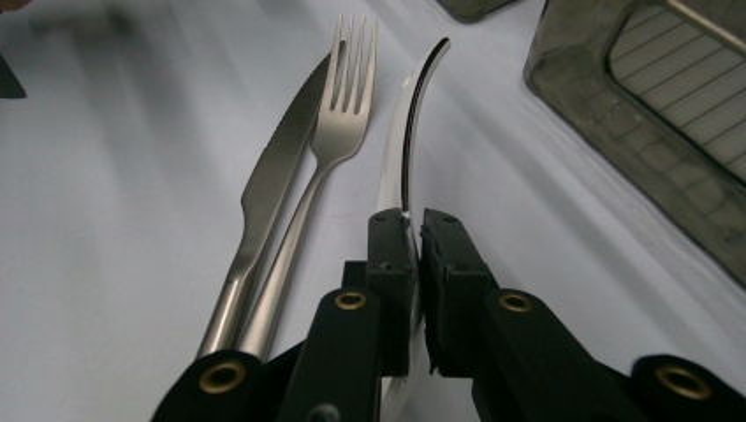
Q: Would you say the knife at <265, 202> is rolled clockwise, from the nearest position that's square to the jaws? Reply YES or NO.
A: YES
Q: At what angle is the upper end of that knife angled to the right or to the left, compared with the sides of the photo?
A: right by 20 degrees
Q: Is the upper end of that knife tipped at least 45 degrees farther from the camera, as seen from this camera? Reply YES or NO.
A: NO
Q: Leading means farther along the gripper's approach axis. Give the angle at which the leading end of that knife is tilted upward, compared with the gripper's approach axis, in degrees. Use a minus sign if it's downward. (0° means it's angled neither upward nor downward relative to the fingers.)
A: 47
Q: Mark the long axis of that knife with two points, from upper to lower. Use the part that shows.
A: <320, 53> and <209, 360>
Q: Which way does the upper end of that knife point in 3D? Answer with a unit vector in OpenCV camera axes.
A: [0.20, -0.89, 0.42]
